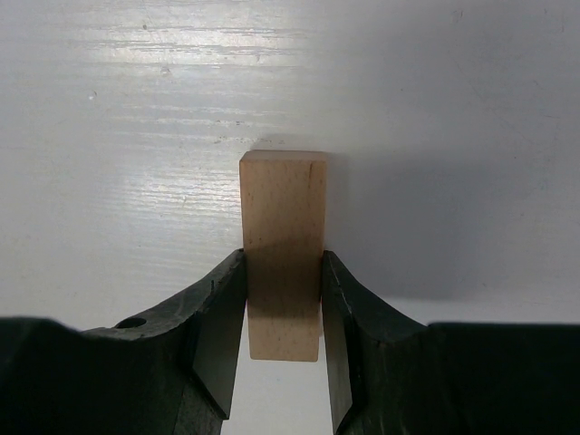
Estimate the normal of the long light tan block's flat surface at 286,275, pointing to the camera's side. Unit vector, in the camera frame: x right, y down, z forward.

x=-0.07, y=0.39, z=-0.92

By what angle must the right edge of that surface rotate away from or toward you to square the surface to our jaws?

Turn it away from me by 2°

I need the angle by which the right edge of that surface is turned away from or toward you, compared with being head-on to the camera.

Toward by 5°

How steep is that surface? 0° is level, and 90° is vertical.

3°

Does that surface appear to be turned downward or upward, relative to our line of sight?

Down

